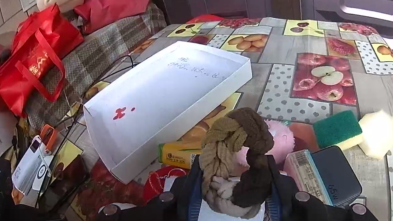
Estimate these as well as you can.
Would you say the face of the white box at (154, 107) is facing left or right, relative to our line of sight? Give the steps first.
Normal (right, down, forward): x=-0.28, y=-0.71, z=-0.65
Result: left
